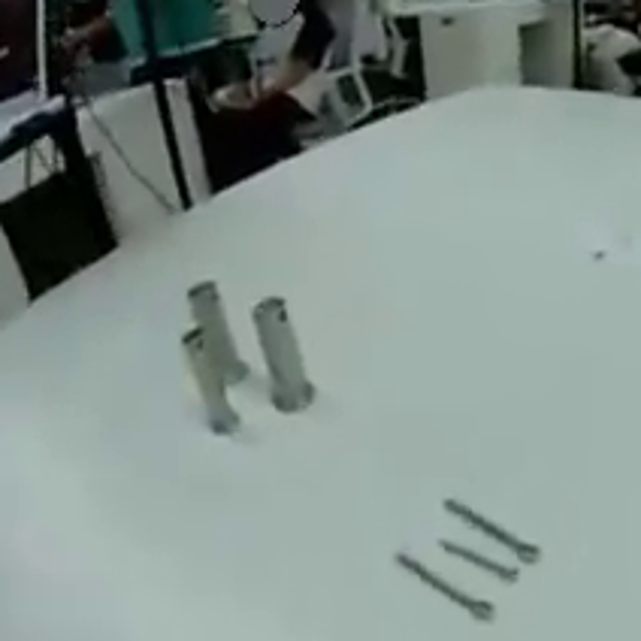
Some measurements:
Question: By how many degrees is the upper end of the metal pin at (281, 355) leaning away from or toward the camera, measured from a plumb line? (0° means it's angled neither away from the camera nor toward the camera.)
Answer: 3° away.

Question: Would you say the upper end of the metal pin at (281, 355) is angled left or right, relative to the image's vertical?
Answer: Left.

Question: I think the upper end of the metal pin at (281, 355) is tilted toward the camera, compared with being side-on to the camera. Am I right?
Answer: Yes.

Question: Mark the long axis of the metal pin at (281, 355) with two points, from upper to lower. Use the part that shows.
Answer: (266, 298) and (297, 411)

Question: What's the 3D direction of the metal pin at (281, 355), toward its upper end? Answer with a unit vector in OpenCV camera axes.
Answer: (-0.20, -0.88, -0.44)

